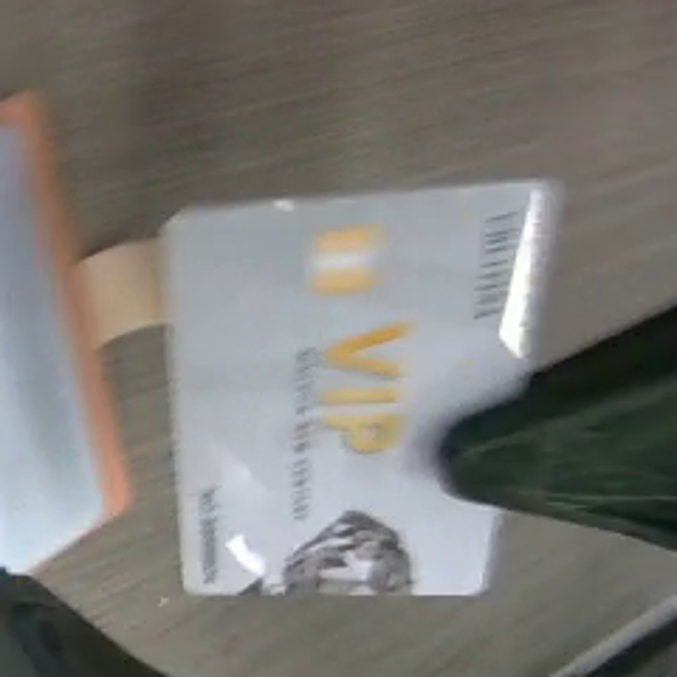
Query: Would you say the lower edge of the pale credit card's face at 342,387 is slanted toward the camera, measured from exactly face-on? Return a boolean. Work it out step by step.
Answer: Normal (right, down, forward): (0.14, 0.47, -0.87)
Result: false
